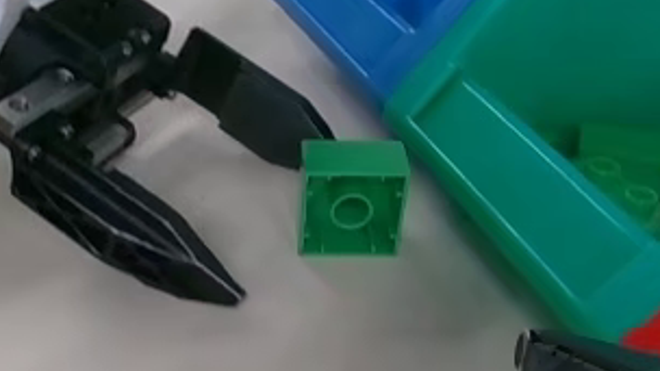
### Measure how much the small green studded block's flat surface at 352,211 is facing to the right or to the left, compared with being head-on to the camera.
To the right by 5°

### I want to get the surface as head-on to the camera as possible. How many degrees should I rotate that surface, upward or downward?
Turn it upward by 37°

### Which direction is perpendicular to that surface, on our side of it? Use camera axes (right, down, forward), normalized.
x=0.05, y=0.58, z=-0.82

